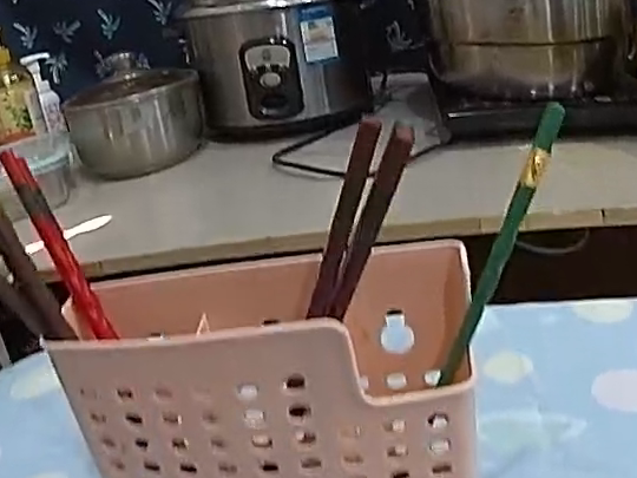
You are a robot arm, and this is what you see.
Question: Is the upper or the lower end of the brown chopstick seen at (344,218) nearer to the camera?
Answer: Upper.

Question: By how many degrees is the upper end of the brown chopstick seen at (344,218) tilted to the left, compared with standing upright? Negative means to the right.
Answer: -23

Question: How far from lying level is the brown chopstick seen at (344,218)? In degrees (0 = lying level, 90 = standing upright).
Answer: 67°.

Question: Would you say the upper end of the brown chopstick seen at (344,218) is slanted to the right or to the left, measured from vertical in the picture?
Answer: Right.

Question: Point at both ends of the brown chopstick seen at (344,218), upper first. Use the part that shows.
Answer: (372,117) and (315,320)

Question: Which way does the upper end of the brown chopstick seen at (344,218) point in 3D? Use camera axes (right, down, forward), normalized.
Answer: (0.24, -0.89, -0.39)

